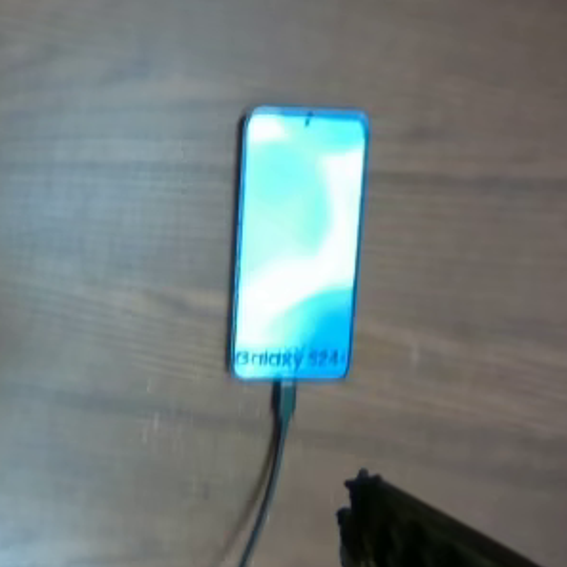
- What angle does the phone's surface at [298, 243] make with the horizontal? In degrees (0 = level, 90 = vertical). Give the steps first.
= Normal (right, down, forward): (0.46, 0.10, -0.88)
Up: (0.48, 0.09, -0.87)
Result: 1 degree.
